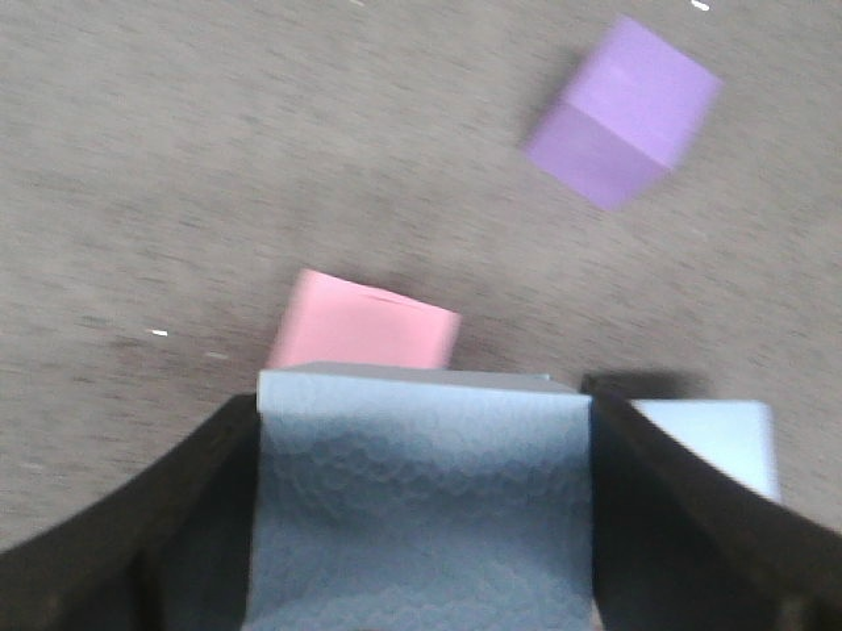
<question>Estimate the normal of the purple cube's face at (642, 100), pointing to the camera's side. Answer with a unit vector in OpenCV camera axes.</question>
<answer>x=0.22, y=-0.19, z=-0.96</answer>
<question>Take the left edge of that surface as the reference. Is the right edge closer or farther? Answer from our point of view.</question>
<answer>Farther</answer>
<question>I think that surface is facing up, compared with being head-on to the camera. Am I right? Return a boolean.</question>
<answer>True</answer>
